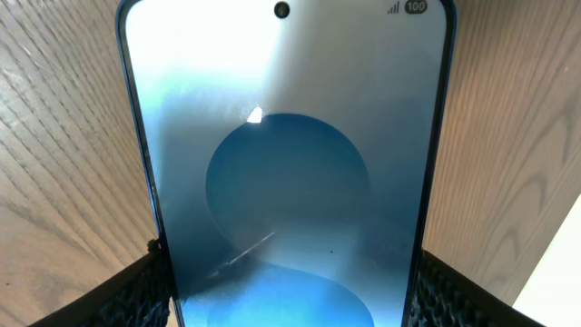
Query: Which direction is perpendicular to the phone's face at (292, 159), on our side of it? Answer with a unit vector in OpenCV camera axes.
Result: (-0.05, 0.33, -0.94)
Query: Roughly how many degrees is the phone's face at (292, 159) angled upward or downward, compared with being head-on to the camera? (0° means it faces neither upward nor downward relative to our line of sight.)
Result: 18 deg down
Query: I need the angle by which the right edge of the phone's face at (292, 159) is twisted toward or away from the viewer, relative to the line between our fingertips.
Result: 2 deg toward
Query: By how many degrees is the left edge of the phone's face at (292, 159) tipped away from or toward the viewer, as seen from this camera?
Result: 2 deg away
